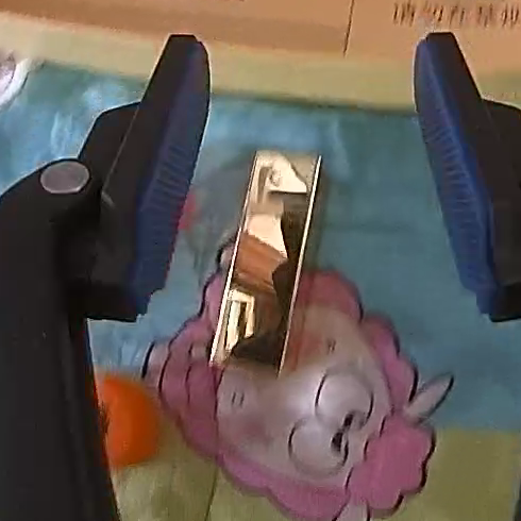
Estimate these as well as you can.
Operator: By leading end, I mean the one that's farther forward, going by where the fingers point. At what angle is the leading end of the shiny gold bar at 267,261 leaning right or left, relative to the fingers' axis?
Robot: 11° right
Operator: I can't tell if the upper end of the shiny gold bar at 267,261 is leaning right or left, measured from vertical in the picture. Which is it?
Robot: Right
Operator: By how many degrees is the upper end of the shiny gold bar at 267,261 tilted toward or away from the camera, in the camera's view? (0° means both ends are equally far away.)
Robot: 5° away
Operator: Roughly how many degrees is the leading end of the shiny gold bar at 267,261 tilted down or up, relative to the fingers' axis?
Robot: 36° up
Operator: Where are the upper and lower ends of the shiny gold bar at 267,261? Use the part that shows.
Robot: 289,150 and 245,371
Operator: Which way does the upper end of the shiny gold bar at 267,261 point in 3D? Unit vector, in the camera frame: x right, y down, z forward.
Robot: (0.20, -0.98, 0.09)
